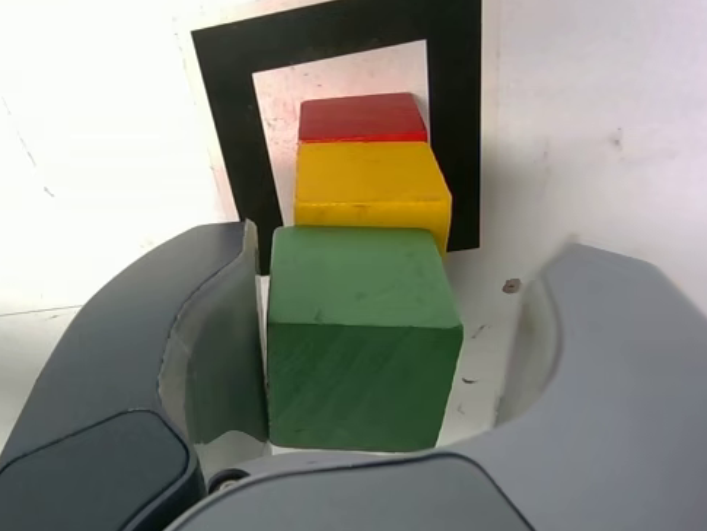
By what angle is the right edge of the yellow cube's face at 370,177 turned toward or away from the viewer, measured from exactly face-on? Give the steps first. Normal (right, down, forward): [0.00, -0.81, -0.58]
Result: 0 deg
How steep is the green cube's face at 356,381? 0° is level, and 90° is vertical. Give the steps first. Normal (right, down, forward): [0.01, 0.47, -0.88]
Up: [0.06, 0.56, -0.83]
Result: 7 deg
